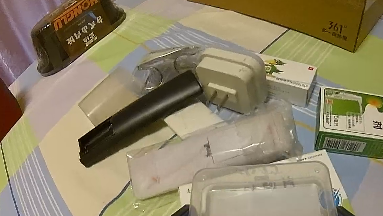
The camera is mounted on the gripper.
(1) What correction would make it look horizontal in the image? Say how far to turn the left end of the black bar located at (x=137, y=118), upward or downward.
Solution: turn it 33 deg up
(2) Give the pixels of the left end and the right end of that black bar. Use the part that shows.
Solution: (x=79, y=160) and (x=199, y=81)
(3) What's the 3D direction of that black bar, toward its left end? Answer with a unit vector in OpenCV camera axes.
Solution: [-0.87, 0.50, 0.01]
